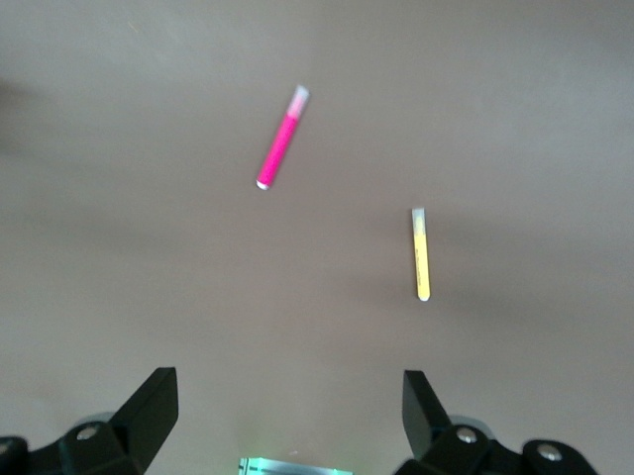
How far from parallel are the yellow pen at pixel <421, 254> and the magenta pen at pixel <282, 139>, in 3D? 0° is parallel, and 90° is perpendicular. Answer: 33°
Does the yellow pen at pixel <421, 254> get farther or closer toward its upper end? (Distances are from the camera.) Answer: closer
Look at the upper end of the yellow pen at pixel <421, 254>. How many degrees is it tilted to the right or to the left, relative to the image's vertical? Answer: left by 4°
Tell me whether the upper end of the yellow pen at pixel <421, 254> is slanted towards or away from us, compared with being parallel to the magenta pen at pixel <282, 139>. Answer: towards
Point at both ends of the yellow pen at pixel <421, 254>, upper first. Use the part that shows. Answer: <417, 208> and <424, 300>
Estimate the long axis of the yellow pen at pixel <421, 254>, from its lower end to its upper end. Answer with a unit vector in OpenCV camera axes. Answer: x=-0.14, y=-0.96, z=-0.26
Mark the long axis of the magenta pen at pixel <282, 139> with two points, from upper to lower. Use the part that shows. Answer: <305, 87> and <261, 188>
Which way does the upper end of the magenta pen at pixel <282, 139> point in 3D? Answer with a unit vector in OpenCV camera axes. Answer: x=0.42, y=-0.88, z=-0.22
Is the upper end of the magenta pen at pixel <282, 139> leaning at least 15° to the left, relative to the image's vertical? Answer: no
